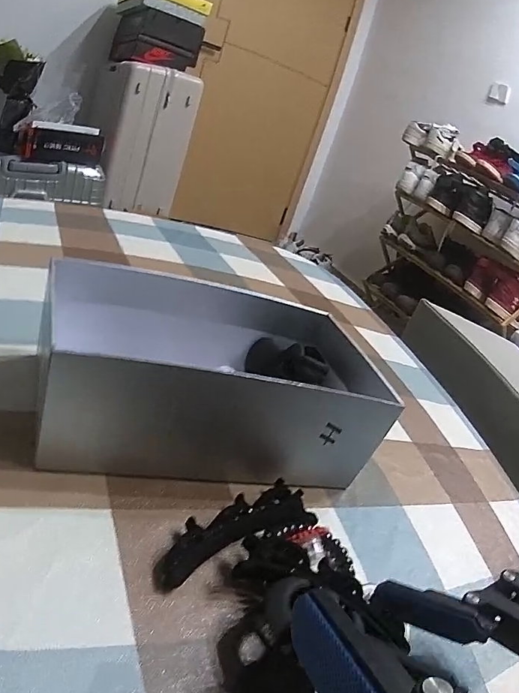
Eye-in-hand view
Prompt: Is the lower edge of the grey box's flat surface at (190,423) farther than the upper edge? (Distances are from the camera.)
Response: yes

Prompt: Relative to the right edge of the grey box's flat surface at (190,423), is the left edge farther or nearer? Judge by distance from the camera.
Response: nearer

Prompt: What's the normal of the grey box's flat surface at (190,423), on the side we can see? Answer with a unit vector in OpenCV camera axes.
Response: x=0.35, y=0.53, z=-0.77

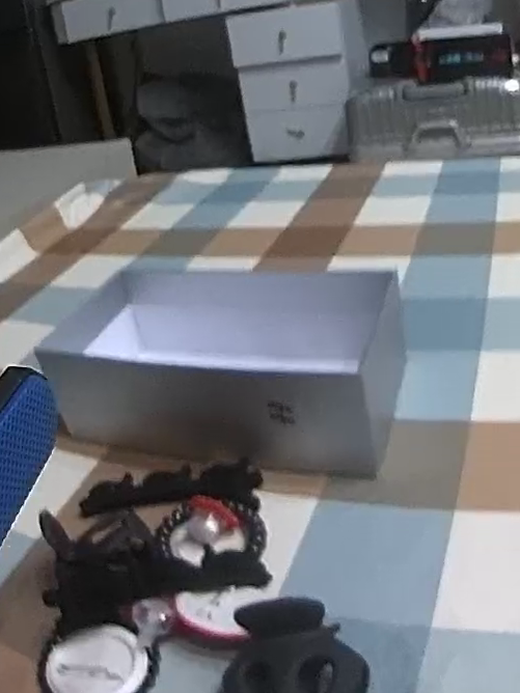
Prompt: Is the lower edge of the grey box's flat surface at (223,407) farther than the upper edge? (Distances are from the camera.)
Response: yes

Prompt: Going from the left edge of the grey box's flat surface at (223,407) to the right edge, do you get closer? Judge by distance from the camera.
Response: yes

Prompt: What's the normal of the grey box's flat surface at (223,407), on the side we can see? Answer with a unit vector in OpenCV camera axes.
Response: x=-0.36, y=0.55, z=-0.76

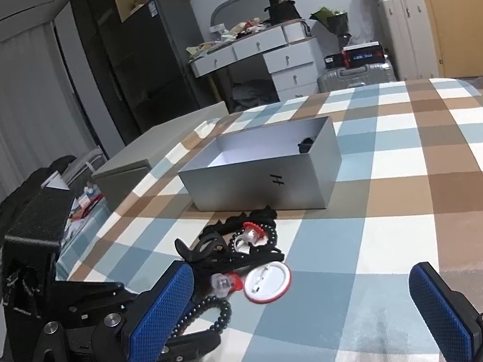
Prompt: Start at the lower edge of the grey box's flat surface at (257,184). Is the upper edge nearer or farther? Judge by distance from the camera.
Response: nearer

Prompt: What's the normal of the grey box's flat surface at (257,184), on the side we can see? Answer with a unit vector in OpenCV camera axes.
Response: x=-0.47, y=0.56, z=-0.68

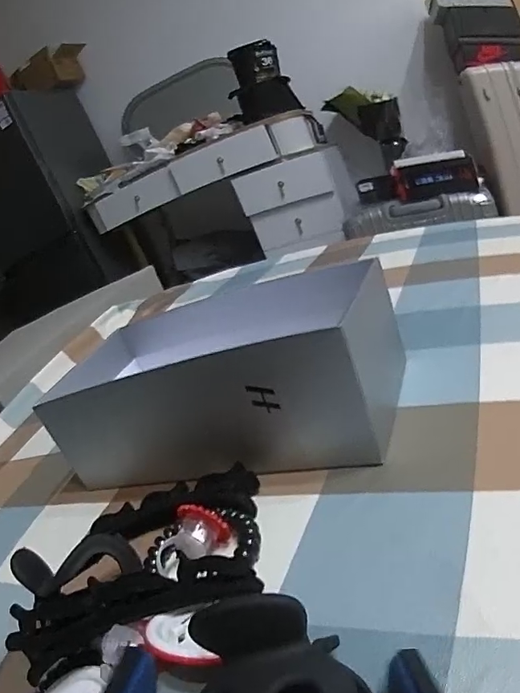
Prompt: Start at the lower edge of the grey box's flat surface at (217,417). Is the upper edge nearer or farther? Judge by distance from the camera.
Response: nearer

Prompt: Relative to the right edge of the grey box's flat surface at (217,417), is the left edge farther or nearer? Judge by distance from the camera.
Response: farther

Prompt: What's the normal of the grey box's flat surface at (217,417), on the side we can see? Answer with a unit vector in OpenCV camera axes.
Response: x=-0.35, y=0.44, z=-0.83

